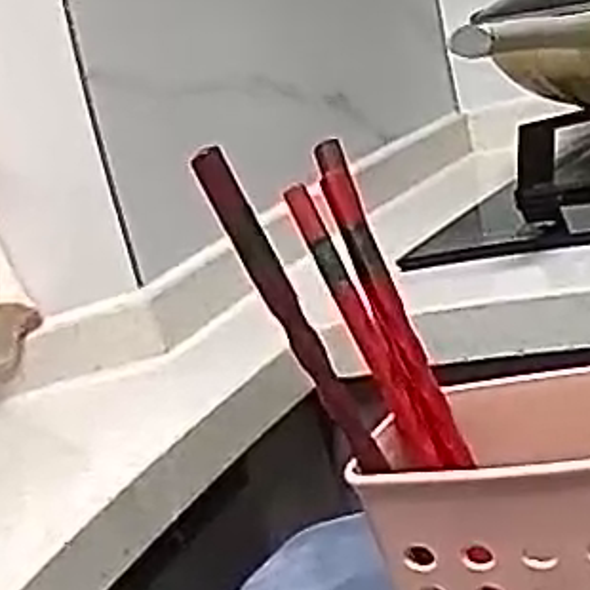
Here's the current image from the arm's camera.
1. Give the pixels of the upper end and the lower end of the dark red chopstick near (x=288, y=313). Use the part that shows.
(x=201, y=150) and (x=380, y=475)
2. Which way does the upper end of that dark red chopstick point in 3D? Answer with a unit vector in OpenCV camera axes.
[-0.50, -0.86, -0.06]
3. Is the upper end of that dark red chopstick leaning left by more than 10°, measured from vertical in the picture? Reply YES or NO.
YES
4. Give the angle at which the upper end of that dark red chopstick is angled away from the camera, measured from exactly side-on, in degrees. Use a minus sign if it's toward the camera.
-4
